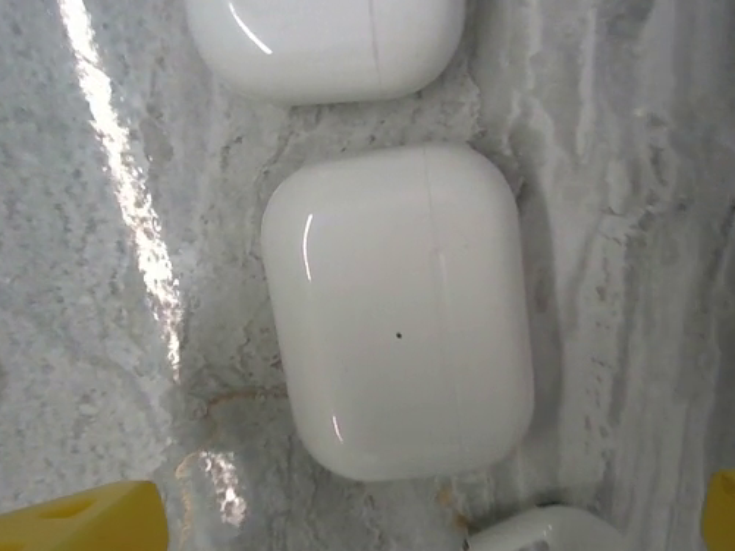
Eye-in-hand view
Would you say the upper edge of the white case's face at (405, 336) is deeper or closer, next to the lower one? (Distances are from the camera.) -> Closer.
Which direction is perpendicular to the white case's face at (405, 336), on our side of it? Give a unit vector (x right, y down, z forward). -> [-0.05, 0.16, -0.99]
